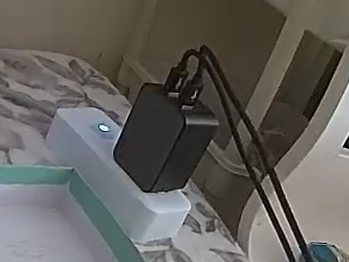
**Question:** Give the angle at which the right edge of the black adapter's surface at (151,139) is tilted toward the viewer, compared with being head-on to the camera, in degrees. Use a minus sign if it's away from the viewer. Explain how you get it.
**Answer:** Normal (right, down, forward): (-0.61, 0.06, -0.79)
Result: 40

